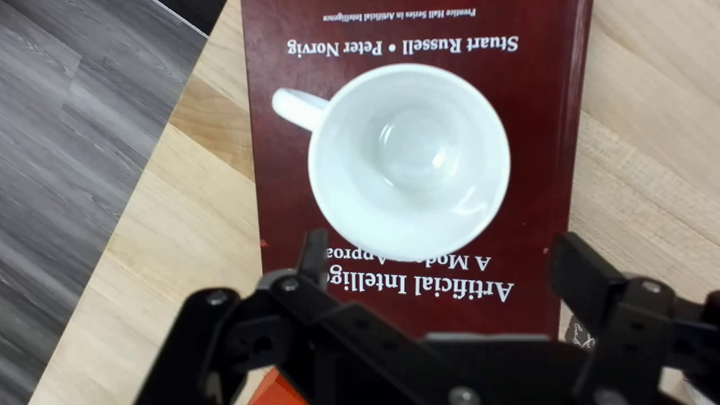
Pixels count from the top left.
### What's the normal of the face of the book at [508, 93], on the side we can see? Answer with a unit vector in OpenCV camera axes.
(-0.17, 0.21, -0.96)

